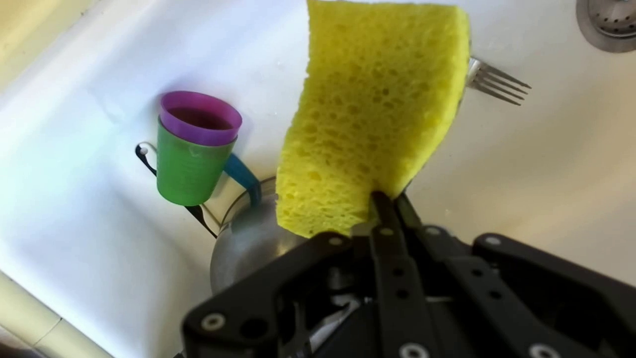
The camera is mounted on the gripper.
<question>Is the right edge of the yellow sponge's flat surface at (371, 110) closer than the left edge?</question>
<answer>yep</answer>
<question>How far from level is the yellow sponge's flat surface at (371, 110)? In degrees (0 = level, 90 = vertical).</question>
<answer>23°</answer>
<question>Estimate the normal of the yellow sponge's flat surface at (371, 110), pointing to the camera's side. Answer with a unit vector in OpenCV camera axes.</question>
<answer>(-0.37, 0.24, -0.90)</answer>
